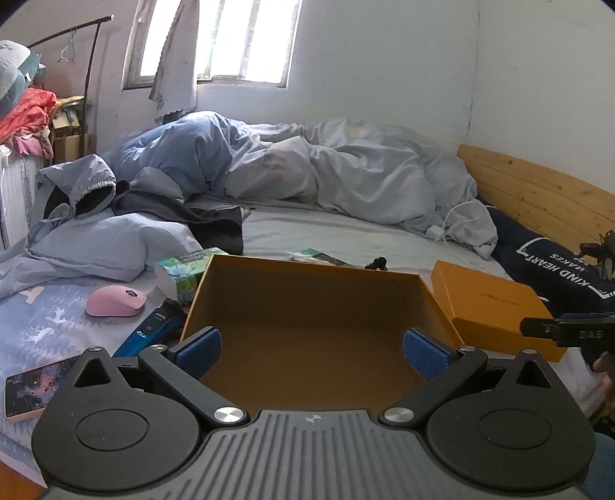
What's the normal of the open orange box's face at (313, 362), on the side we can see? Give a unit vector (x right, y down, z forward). (0.15, -0.87, -0.46)
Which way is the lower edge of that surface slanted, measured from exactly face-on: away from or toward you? Toward me
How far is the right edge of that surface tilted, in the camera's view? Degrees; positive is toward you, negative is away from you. -12
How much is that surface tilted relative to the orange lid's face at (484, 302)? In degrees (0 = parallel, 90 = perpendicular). 3°
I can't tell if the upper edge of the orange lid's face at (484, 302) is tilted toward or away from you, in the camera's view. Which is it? Away from me
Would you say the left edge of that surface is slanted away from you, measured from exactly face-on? No
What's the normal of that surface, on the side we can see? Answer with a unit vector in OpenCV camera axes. (0.13, -0.90, -0.42)
